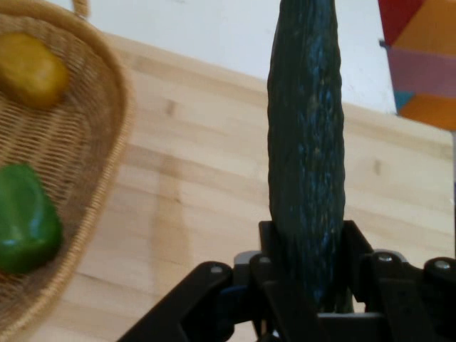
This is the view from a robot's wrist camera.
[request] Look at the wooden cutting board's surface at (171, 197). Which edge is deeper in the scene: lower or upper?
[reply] upper
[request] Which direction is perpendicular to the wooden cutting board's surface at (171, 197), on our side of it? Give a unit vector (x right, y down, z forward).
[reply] [0.17, -0.44, -0.88]
